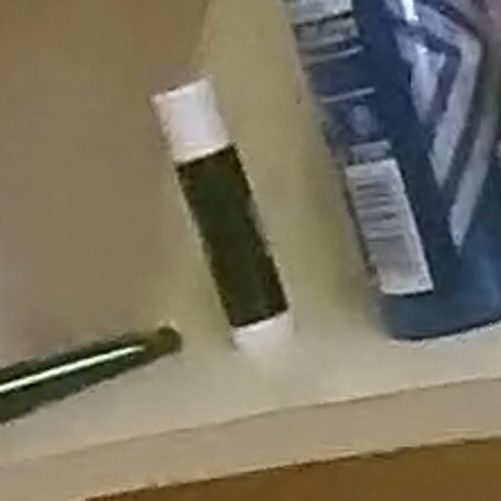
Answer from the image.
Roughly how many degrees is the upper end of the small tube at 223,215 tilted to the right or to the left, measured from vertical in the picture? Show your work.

Ends: upper 178,84; lower 269,346
Result: 19 degrees left

